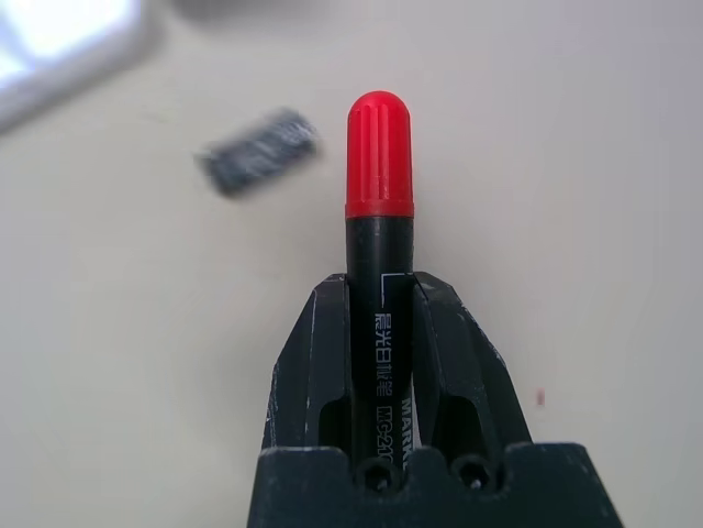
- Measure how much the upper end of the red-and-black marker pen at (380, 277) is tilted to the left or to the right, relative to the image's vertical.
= 1° left.
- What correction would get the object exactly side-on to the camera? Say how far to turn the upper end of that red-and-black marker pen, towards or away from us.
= Turn it 1° towards us.
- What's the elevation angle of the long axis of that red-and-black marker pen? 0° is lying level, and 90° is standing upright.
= 3°.
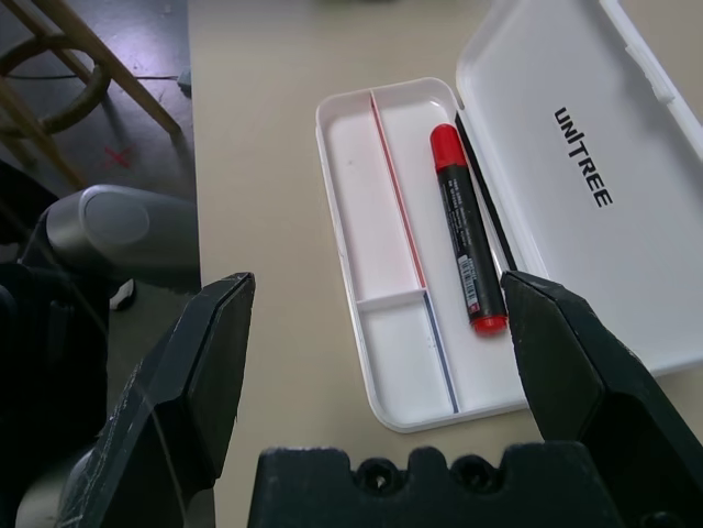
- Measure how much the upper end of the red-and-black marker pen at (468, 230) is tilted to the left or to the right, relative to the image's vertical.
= 13° left.
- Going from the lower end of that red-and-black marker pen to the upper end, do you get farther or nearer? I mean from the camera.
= Farther.
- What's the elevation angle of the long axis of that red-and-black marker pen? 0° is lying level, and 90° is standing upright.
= 0°.
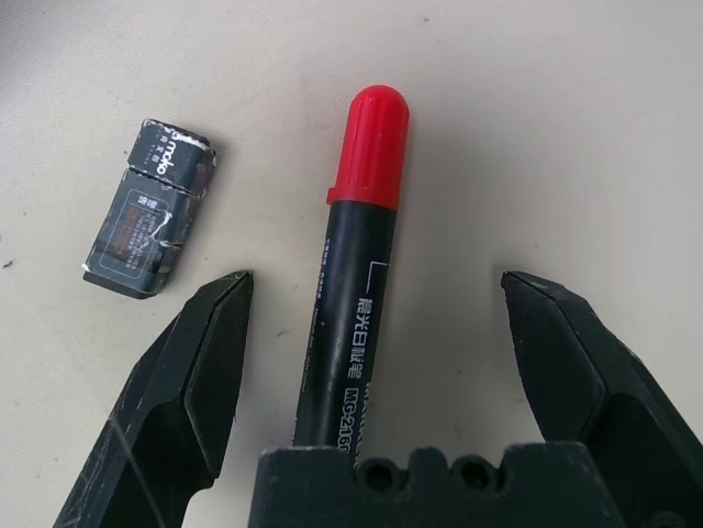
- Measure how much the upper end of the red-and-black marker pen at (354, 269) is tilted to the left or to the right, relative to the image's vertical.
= 9° right.
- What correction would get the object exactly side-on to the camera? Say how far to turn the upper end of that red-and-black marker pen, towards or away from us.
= Turn it 5° towards us.
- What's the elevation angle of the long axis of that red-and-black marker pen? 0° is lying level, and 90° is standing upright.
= 4°.
